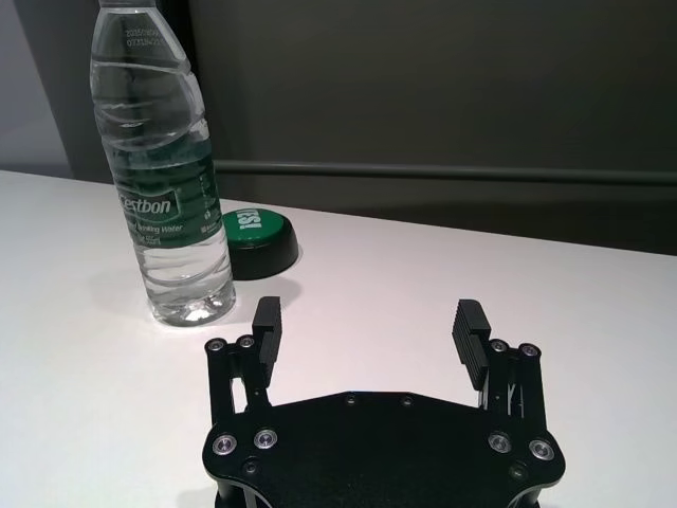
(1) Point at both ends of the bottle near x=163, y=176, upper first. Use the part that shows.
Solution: x=124, y=0 and x=196, y=324
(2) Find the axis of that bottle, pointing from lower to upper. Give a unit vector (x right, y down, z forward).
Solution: x=-0.02, y=-0.88, z=-0.47
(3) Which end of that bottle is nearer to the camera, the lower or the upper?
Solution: The upper end.
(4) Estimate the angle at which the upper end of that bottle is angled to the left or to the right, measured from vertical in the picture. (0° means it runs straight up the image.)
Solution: 13° to the left.
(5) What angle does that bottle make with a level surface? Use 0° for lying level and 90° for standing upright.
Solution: 88°.
